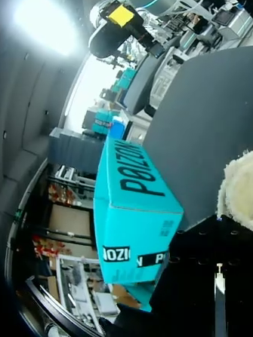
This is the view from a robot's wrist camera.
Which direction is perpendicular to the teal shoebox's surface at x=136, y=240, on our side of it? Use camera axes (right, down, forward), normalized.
[0.14, 0.42, -0.90]
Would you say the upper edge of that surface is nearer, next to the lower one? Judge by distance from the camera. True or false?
true
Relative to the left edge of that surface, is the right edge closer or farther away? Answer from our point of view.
farther away
